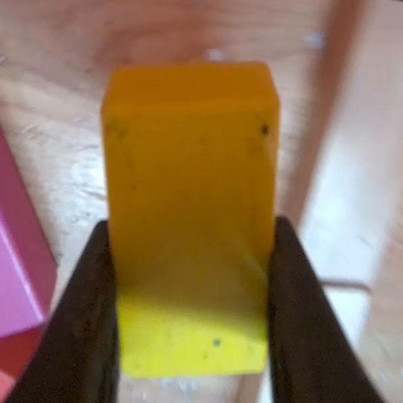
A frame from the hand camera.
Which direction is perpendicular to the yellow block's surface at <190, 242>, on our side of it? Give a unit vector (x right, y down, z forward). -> [0.04, 0.65, -0.76]
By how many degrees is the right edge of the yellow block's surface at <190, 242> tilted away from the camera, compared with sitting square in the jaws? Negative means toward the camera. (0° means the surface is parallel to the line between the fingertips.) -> 2
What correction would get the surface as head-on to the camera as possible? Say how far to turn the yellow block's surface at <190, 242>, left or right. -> Turn it left by 2 degrees
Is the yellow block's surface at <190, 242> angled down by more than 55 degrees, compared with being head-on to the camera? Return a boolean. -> False
